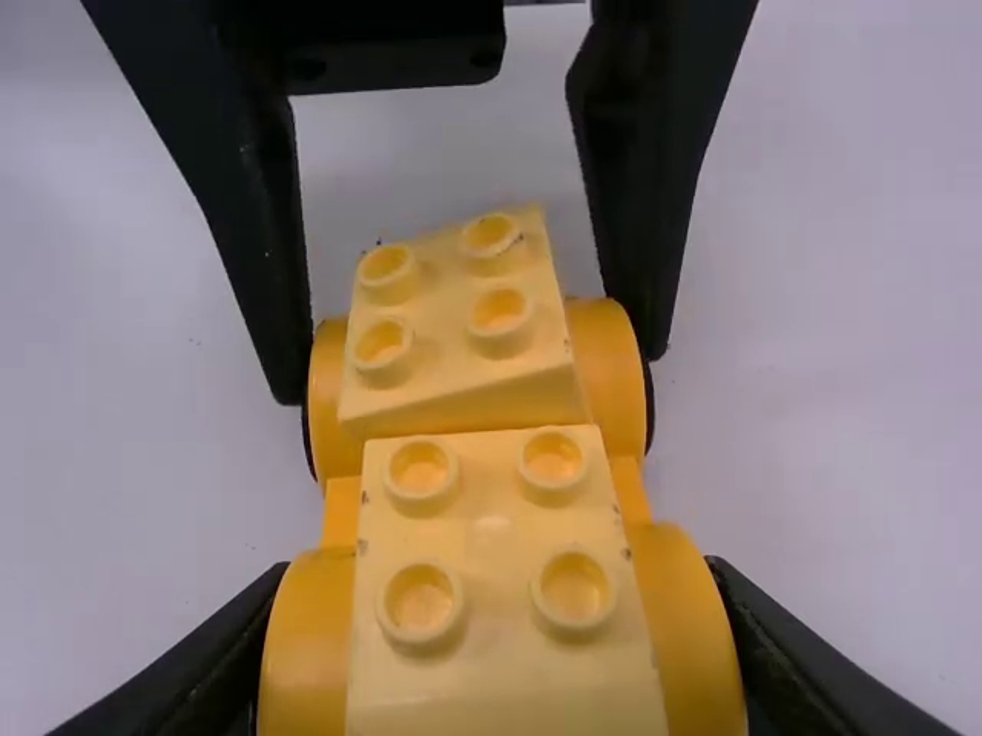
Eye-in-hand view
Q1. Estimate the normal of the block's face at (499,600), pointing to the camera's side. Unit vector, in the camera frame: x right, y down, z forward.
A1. [-0.03, -0.63, -0.77]

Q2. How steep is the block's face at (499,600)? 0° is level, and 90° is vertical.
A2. 1°

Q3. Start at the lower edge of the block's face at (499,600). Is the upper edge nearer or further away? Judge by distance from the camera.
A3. further away

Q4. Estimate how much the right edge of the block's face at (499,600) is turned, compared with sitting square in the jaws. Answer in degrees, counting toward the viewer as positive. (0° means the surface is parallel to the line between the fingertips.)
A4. 1

